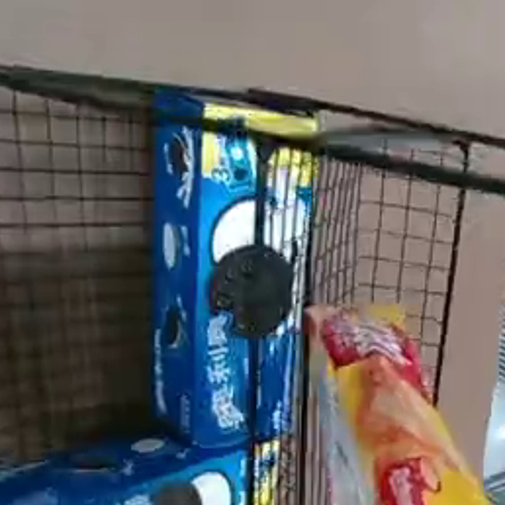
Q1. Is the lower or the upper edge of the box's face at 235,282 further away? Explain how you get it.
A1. Normal (right, down, forward): [0.45, 0.21, -0.87]
Result: Lower

